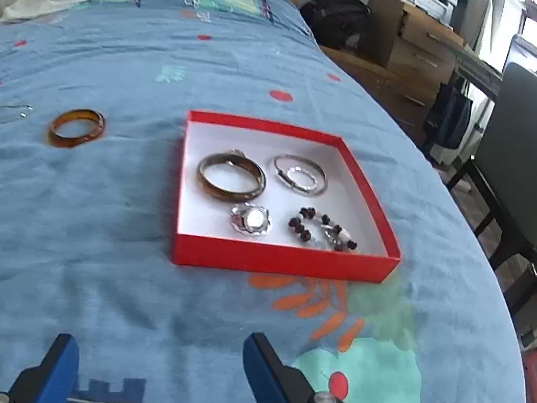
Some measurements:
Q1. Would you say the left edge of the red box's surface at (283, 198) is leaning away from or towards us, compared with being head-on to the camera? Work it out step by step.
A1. Normal (right, down, forward): (0.27, -0.72, -0.64)
Result: Towards.

